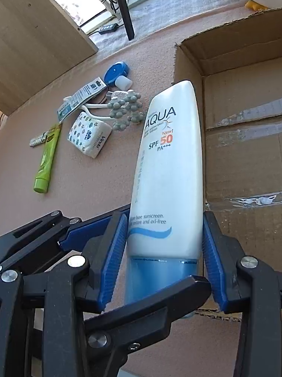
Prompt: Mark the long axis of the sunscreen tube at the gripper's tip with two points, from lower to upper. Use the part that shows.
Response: (x=157, y=307) and (x=175, y=79)

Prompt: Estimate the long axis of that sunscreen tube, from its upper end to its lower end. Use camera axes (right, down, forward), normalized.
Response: x=-0.11, y=0.95, z=-0.29

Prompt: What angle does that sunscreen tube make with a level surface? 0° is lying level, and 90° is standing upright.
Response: 2°

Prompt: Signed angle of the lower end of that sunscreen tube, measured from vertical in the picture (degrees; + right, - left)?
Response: -5

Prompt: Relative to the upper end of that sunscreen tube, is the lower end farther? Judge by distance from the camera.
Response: no

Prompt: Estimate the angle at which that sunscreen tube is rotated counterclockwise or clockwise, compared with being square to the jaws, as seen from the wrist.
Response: 6° clockwise

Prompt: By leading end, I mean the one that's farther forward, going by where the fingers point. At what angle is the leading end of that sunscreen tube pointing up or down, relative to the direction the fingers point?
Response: 50° up

